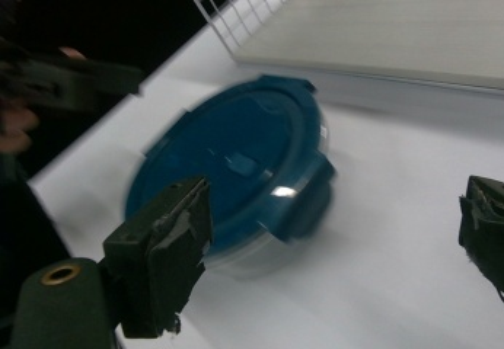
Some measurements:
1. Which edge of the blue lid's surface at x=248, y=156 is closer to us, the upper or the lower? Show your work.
Normal (right, down, forward): (-0.50, -0.53, -0.69)
Result: lower
